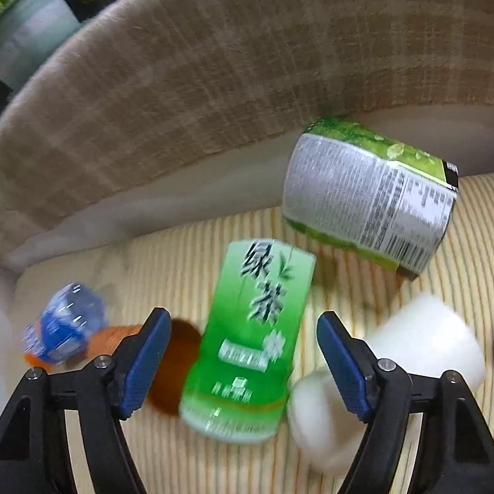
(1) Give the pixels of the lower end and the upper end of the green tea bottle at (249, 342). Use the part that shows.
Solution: (222, 442) and (273, 239)
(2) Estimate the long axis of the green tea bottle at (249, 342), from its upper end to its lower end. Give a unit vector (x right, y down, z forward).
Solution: [-0.23, 0.91, -0.35]
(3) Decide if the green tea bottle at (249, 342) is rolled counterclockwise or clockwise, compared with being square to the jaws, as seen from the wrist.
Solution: clockwise
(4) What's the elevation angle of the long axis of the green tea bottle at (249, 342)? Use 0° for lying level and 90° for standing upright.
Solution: 1°
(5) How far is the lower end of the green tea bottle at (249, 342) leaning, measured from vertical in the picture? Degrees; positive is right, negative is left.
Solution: -14
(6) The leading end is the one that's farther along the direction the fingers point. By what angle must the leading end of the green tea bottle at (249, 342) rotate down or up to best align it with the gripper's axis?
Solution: turn it down by 53°
